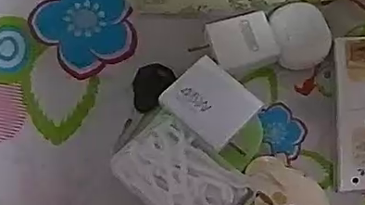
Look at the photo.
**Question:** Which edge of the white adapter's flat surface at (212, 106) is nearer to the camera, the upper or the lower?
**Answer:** lower

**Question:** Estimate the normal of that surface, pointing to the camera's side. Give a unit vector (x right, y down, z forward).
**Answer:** (0.00, -0.24, -0.97)

